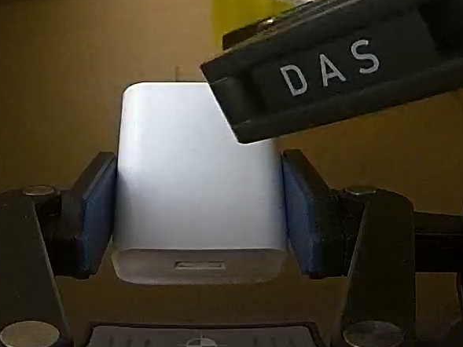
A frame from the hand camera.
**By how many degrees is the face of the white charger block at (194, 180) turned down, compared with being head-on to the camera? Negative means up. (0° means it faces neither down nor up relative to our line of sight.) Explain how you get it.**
Normal (right, down, forward): (0.05, -0.48, -0.88)
Result: -28

